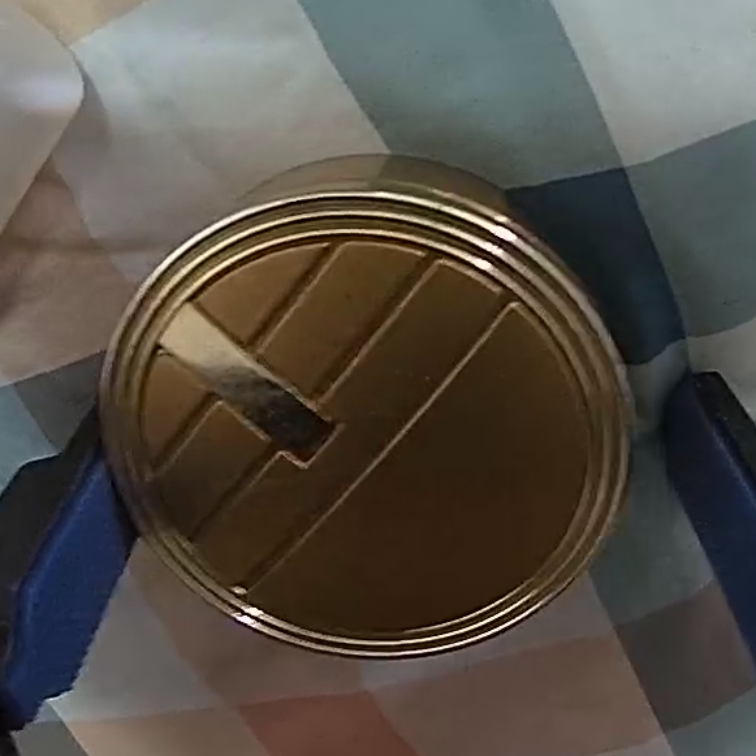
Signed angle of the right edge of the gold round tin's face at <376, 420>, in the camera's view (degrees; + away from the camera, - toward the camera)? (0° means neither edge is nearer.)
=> -7
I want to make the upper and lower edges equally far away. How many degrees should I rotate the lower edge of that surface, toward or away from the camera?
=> turn it 24 degrees toward the camera
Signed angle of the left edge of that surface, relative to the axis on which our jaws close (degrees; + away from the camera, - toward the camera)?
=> 4
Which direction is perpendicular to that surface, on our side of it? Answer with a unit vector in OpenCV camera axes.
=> x=-0.12, y=0.35, z=-0.93
